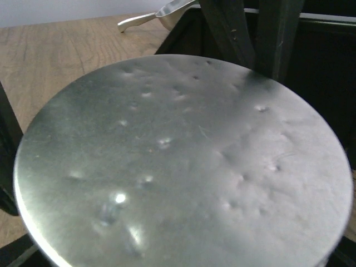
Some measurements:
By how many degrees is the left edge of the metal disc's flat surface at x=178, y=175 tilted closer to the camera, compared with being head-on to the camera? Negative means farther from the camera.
1

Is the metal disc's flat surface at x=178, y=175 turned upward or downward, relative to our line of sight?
upward

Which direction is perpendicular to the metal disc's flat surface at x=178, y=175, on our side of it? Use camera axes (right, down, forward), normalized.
[0.01, -0.71, -0.71]

